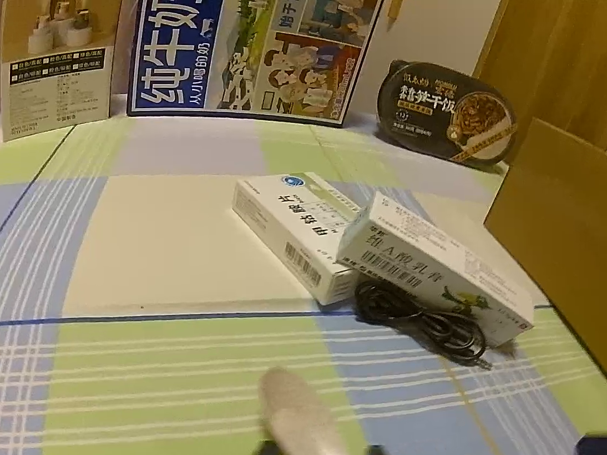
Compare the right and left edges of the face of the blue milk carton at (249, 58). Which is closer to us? Left
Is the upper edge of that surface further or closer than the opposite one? Closer
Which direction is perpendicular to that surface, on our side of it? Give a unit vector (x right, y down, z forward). (0.27, 0.55, -0.79)
